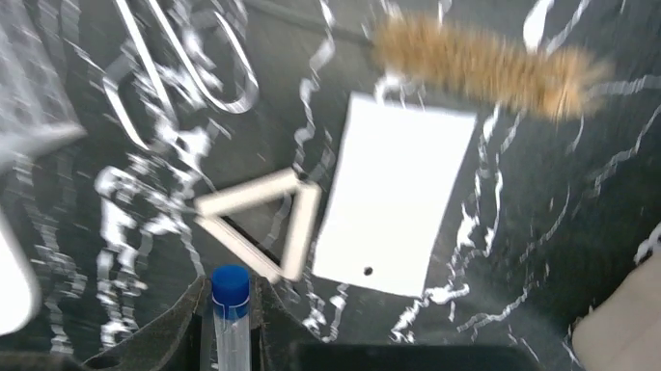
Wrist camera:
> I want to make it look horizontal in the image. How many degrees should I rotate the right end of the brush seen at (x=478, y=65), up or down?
Turn it 17° up
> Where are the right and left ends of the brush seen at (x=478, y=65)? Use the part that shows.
(x=600, y=102) and (x=373, y=34)
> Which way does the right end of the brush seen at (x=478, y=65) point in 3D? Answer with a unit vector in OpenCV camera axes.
(0.91, 0.39, -0.15)
